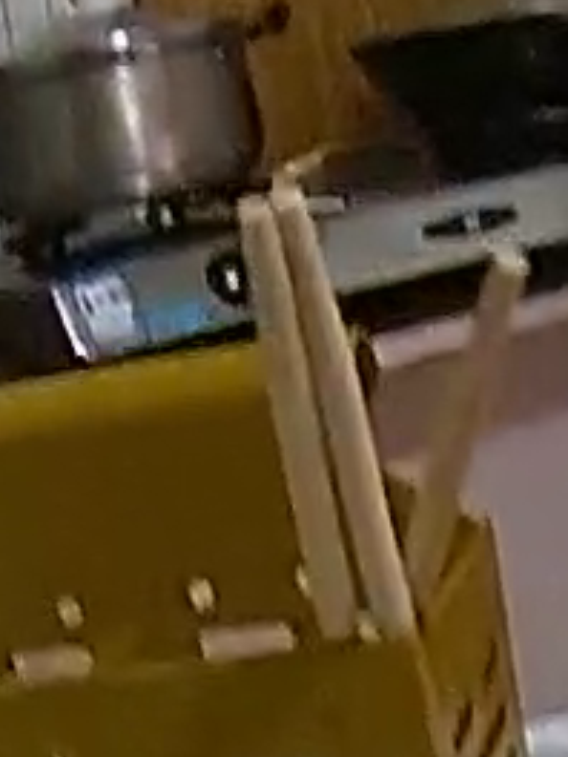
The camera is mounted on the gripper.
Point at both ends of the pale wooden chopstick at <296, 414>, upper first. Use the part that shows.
<256, 190> and <338, 638>

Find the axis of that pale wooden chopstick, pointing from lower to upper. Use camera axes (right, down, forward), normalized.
(-0.15, -0.81, -0.57)

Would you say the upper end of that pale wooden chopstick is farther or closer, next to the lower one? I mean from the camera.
closer

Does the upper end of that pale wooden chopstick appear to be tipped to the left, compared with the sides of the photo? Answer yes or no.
yes

